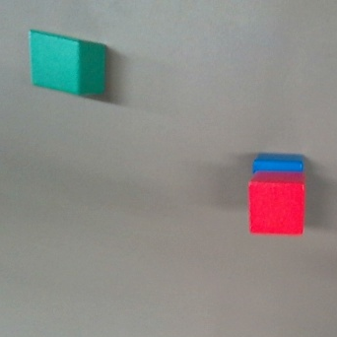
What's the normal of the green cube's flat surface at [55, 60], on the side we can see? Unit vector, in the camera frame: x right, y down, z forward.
(-0.33, 0.19, -0.92)
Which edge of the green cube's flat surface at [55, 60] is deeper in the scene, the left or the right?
Left.
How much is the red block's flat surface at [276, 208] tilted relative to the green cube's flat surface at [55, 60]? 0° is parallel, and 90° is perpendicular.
2°.
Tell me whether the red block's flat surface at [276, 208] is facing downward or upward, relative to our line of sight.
Down.
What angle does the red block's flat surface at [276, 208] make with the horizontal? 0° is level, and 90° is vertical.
1°.
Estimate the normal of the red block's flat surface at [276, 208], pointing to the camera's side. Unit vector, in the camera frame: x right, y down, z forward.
(-0.35, 0.22, -0.91)
